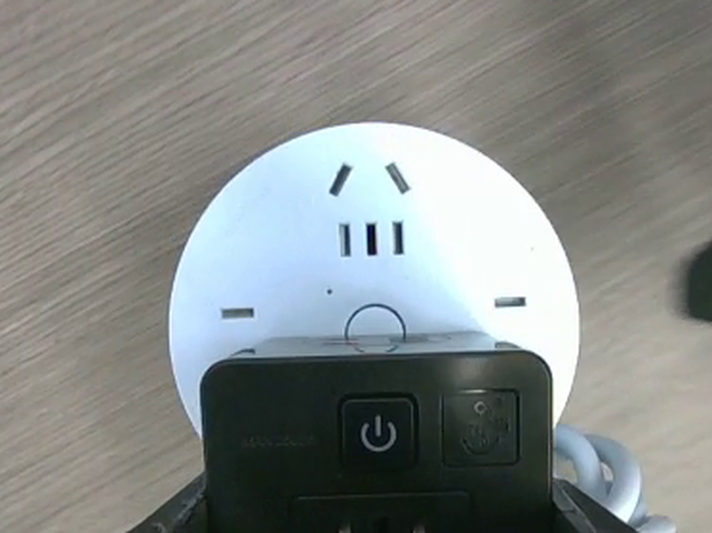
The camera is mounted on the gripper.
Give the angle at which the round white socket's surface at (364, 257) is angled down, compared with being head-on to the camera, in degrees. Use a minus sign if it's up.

-3

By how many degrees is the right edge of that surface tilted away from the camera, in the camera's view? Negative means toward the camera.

0

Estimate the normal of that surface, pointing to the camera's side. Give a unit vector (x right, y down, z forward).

[-0.02, -0.05, -1.00]

